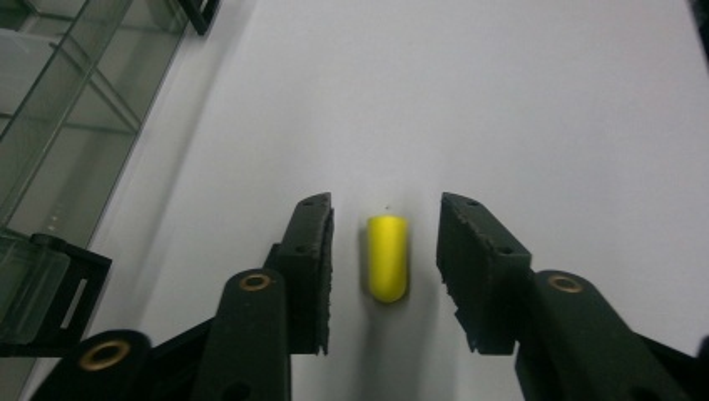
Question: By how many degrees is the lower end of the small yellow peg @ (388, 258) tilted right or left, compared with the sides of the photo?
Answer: 1 degree left

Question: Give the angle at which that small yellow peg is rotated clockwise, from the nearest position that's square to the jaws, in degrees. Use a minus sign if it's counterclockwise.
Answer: 2

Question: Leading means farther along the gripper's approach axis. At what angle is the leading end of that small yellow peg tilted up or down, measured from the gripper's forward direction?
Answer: 62 degrees up

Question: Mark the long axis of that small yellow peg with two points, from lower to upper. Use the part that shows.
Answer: (387, 303) and (389, 214)

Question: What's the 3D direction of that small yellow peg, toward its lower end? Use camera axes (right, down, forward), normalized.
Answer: (-0.03, 0.98, -0.19)

